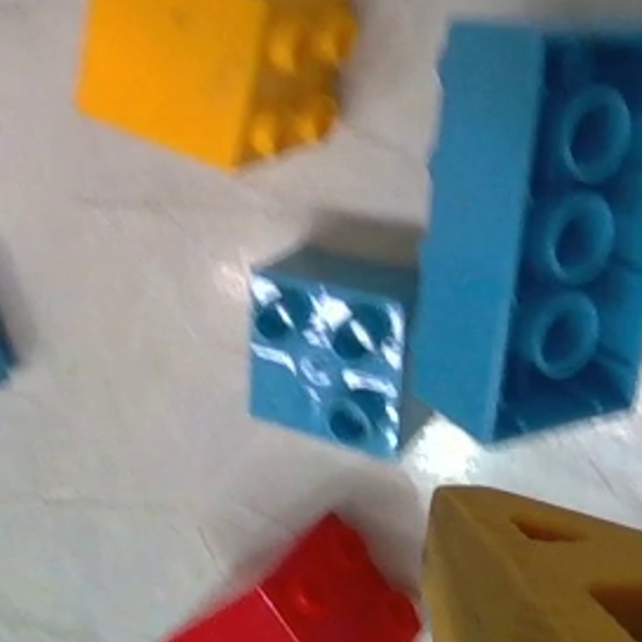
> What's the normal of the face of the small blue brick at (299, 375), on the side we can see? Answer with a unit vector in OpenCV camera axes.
x=-0.45, y=0.30, z=-0.84
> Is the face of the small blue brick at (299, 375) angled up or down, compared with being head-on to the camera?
Down.
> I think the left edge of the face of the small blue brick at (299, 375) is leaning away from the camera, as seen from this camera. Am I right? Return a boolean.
True
